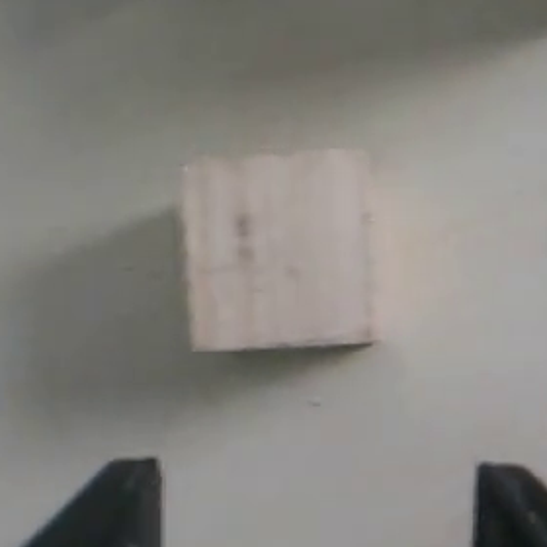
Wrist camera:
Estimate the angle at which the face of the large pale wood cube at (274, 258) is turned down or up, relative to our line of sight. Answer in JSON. {"direction": "up", "degrees": 7}
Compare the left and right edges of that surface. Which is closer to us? right
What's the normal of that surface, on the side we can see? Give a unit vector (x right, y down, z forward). [-0.14, -0.11, -0.98]
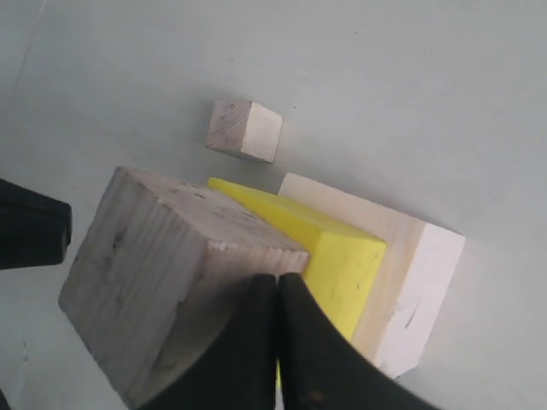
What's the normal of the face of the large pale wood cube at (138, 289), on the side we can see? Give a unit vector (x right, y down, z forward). [-0.57, -0.19, -0.80]
